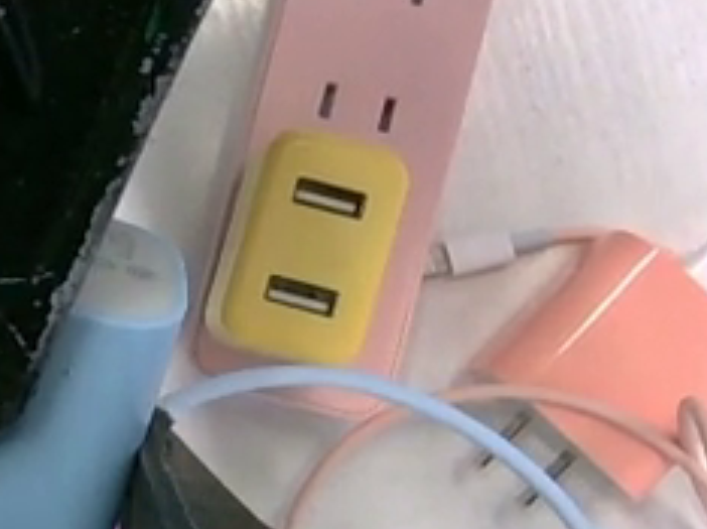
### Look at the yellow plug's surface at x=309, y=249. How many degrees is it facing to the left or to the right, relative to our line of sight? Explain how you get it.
Normal (right, down, forward): (0.17, -0.05, -0.98)
Result: 8° to the right

